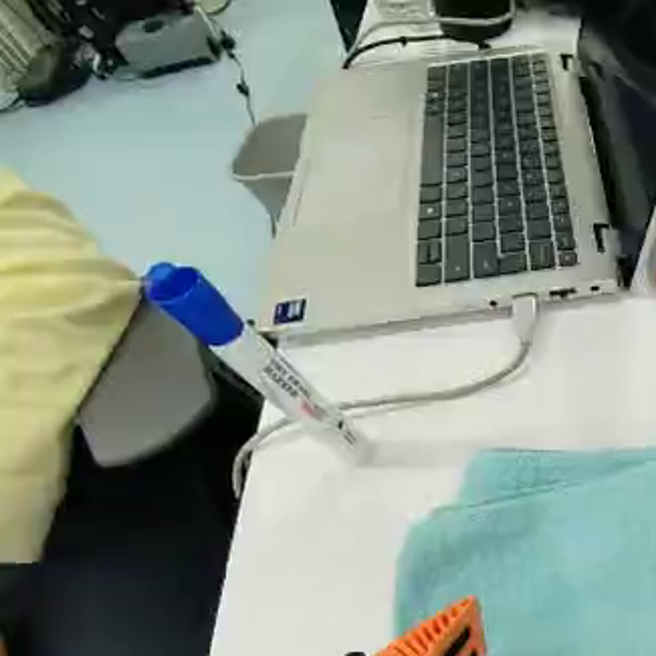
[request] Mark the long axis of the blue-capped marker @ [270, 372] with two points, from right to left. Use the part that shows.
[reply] [364, 456] and [154, 266]
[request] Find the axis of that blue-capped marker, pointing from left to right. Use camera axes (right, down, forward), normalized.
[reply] x=0.47, y=0.65, z=0.59
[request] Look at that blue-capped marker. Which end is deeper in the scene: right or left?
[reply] The right end
